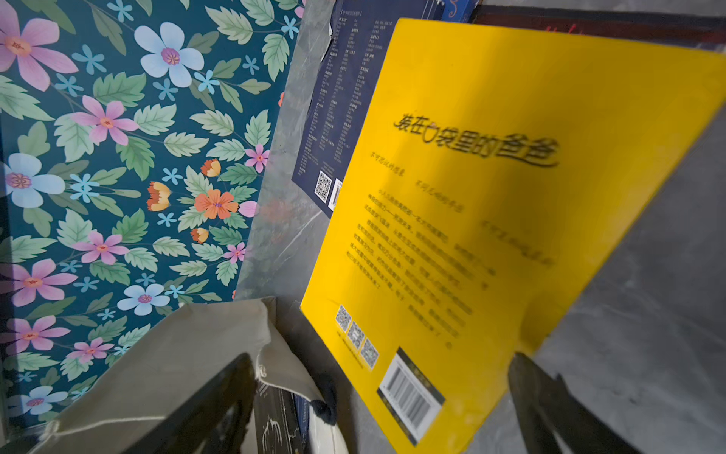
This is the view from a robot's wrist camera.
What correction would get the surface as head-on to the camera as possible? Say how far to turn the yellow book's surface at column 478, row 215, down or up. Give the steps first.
Normal (right, down, forward): x=-0.68, y=-0.03, z=-0.73
Result: turn it 3° down
